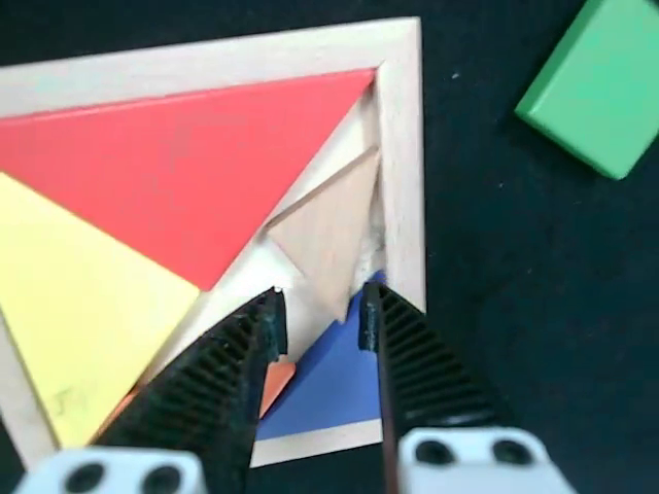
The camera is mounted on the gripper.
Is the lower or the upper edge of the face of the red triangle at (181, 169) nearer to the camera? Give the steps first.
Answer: Normal (right, down, forward): [0.16, 0.37, -0.91]
Result: upper
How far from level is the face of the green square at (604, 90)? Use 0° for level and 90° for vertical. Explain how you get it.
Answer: Normal (right, down, forward): [0.16, 0.37, -0.92]
Up: [0.18, 0.36, -0.91]
Result: 1 degree
